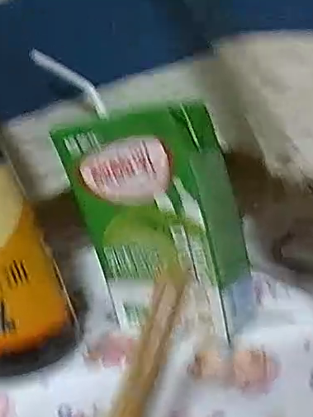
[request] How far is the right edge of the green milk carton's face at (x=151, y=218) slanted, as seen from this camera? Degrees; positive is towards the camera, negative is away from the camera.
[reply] 30
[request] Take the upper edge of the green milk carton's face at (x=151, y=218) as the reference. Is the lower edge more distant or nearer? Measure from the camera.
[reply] more distant
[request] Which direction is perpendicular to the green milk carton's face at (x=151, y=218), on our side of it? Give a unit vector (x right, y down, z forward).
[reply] (-0.47, 0.26, -0.84)
